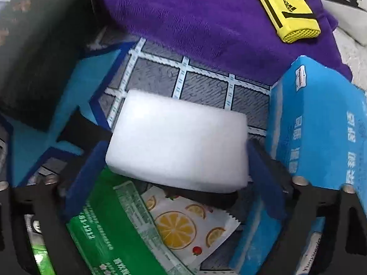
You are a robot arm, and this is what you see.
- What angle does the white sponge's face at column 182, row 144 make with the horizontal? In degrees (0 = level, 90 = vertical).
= 5 deg
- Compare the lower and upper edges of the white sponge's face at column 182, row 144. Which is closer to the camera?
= The lower edge
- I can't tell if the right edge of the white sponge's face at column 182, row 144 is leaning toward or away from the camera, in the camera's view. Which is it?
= Away from the camera
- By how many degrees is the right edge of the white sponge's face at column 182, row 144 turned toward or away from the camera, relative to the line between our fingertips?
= 6 deg away from the camera
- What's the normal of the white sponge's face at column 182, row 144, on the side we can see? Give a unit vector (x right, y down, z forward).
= [0.15, -0.32, -0.94]
